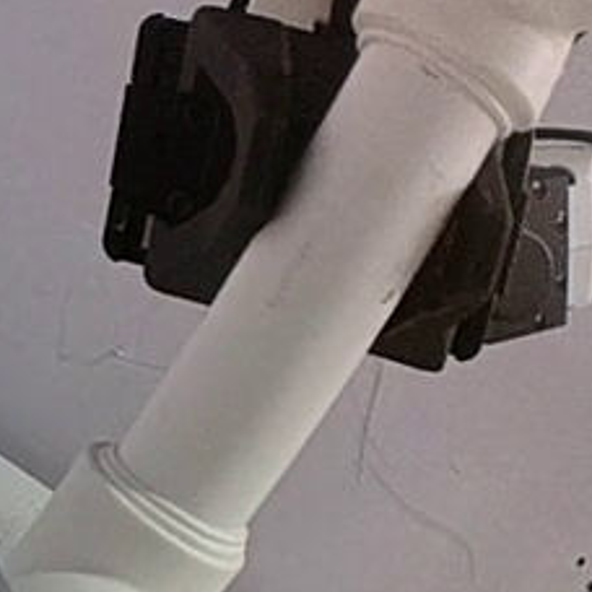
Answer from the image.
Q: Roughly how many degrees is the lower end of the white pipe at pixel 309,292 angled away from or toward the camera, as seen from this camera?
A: 1 deg toward
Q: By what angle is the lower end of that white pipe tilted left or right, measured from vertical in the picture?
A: 32 deg left
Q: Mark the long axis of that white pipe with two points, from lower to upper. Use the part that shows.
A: 168,505 and 436,69
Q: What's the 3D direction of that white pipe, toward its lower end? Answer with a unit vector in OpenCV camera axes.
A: [-0.55, 0.84, 0.00]
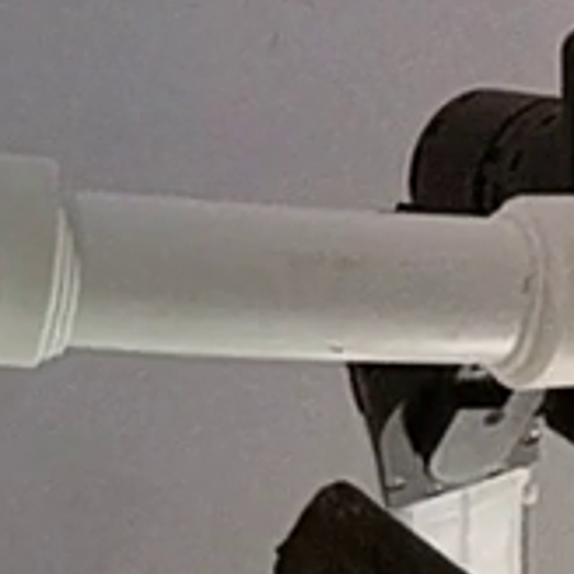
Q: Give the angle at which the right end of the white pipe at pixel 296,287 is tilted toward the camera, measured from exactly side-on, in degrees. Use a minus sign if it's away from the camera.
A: -22
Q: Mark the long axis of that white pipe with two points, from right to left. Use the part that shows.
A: 531,291 and 63,275
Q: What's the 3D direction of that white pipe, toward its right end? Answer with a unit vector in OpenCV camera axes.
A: [0.93, 0.05, 0.35]
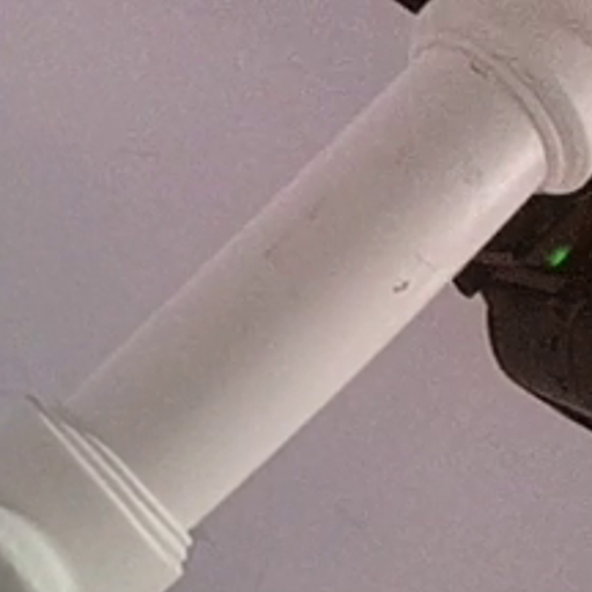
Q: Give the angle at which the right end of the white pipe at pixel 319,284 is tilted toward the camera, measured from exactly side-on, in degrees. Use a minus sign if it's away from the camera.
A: -20
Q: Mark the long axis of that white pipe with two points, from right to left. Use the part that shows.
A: 509,88 and 123,473
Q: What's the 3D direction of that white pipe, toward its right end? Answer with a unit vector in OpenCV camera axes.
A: [0.69, -0.66, 0.30]
